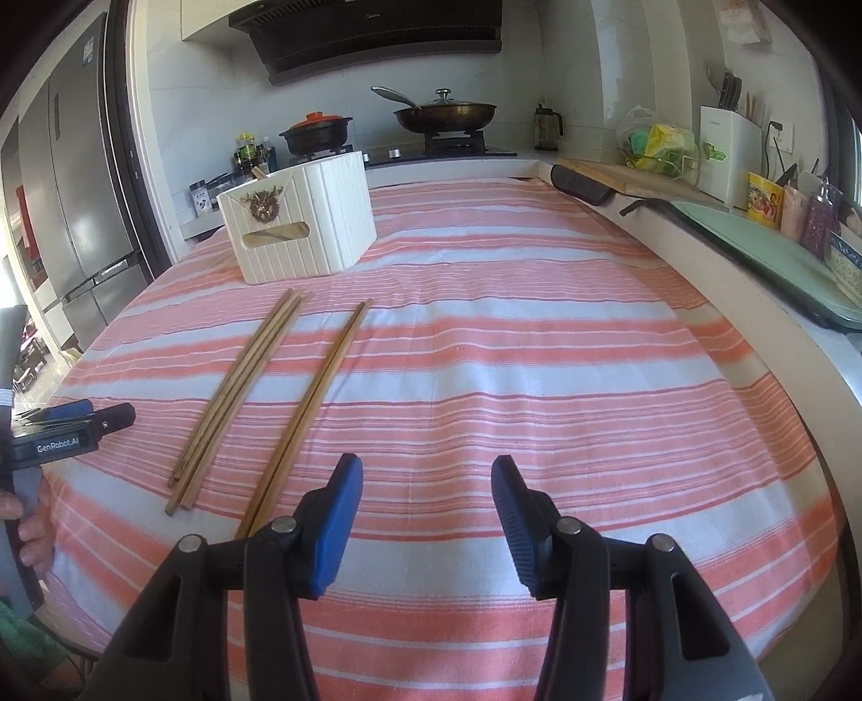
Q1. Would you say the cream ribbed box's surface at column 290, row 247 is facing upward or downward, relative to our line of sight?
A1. down

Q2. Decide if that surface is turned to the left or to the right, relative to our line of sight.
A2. left

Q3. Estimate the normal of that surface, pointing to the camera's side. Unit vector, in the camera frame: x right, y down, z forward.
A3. x=-0.15, y=0.63, z=-0.76

